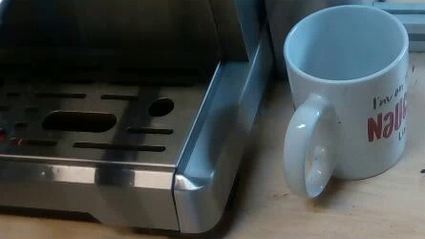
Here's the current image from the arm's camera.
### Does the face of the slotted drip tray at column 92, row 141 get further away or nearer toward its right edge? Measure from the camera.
Nearer

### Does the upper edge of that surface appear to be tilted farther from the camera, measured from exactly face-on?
Yep

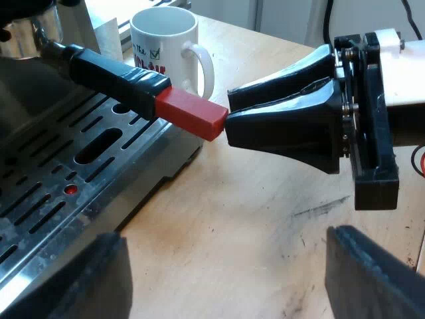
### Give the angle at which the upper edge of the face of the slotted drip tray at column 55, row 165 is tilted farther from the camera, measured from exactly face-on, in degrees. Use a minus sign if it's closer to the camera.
47

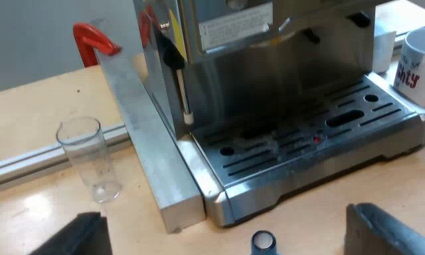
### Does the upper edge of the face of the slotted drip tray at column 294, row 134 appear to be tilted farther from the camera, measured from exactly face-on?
Yep

